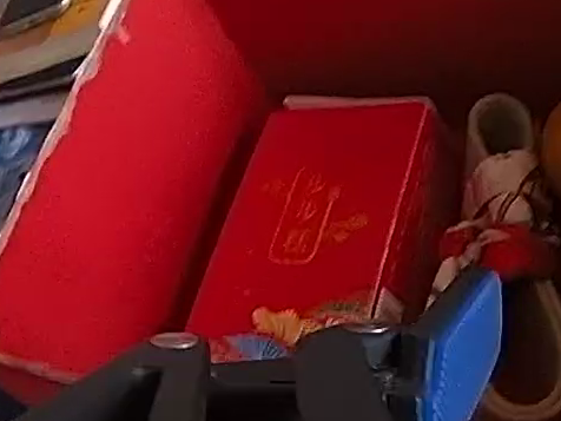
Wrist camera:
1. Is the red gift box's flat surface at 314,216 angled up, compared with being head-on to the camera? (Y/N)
Y
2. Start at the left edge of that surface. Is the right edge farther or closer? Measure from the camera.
closer
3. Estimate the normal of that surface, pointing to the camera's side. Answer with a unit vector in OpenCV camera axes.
[-0.48, -0.54, -0.69]
